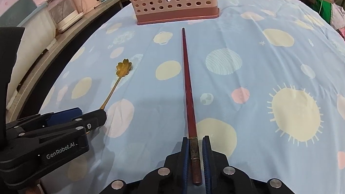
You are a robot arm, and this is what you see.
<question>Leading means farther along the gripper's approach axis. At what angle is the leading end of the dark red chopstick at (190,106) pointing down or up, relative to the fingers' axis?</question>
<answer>40 degrees up</answer>
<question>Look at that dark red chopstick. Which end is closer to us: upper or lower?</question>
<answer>the lower end</answer>
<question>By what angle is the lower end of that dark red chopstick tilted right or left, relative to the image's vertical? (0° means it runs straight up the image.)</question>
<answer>5 degrees right</answer>
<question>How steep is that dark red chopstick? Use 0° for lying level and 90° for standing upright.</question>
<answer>1 degree</answer>
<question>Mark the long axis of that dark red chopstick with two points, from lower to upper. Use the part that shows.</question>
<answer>(198,185) and (183,28)</answer>
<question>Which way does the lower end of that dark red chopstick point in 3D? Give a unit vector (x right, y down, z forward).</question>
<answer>[0.01, 0.78, -0.63]</answer>
